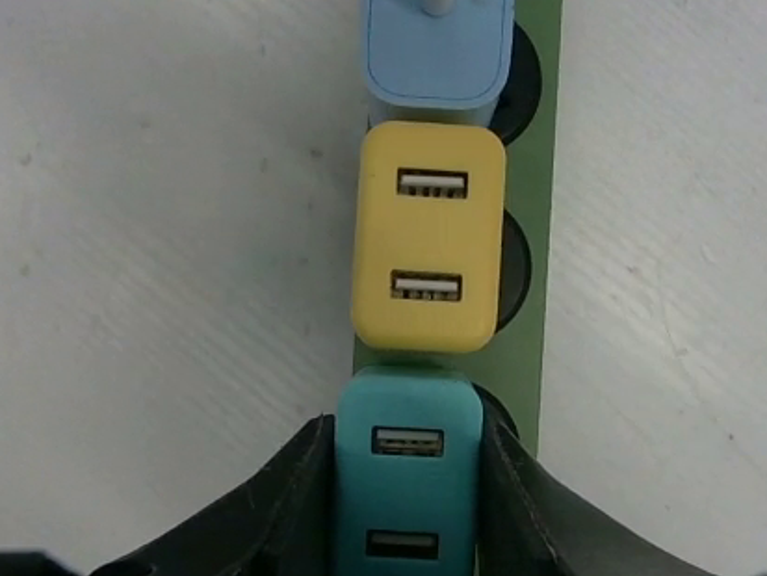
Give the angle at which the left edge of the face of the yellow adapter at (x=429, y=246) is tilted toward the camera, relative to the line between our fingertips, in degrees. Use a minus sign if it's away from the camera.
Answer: 5
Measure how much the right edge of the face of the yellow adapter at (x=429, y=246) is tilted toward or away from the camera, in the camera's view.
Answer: away by 6 degrees
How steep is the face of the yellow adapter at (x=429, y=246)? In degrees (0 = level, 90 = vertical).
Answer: 4 degrees
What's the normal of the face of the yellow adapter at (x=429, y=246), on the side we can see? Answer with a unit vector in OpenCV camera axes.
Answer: (0.04, -0.03, -1.00)
